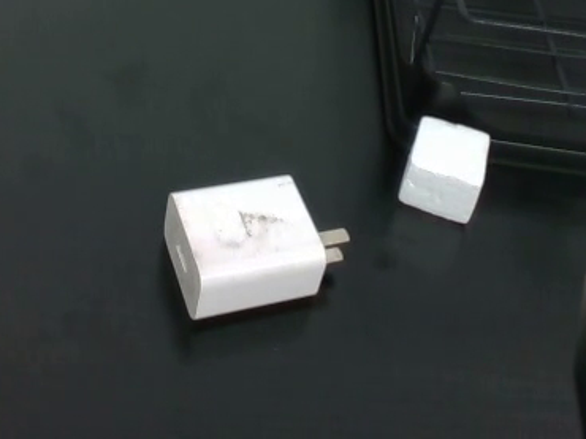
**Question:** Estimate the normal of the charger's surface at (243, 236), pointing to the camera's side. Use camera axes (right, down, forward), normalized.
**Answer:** x=0.16, y=-0.63, z=-0.76

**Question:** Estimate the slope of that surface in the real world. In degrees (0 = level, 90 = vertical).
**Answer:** 3 deg

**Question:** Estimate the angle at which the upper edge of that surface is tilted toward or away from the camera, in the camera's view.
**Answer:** away by 38 deg

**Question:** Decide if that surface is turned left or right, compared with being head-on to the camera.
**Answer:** right

